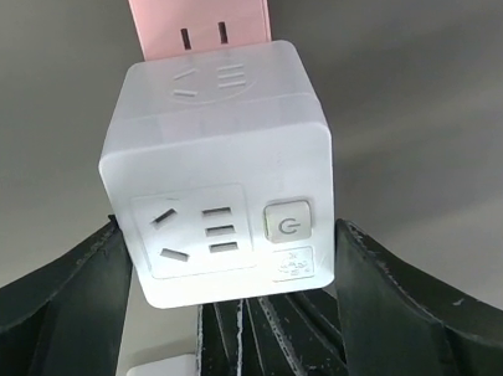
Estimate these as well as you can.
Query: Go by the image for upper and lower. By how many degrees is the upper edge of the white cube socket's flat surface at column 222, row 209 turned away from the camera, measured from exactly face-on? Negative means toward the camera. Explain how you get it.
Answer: Normal (right, down, forward): [0.07, 0.54, -0.84]
Result: -35
